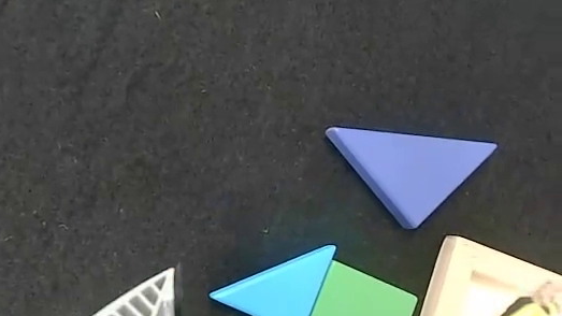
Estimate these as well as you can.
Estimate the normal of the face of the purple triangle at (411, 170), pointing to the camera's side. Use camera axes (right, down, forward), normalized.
[0.27, -0.15, -0.95]
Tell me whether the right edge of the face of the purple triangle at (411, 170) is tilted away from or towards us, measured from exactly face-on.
away from us
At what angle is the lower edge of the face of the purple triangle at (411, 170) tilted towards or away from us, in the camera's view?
towards us by 8 degrees
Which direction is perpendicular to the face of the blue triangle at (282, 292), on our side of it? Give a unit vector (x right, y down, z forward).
[0.28, -0.15, -0.95]
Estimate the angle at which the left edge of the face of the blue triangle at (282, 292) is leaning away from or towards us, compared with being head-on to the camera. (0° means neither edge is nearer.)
towards us by 17 degrees
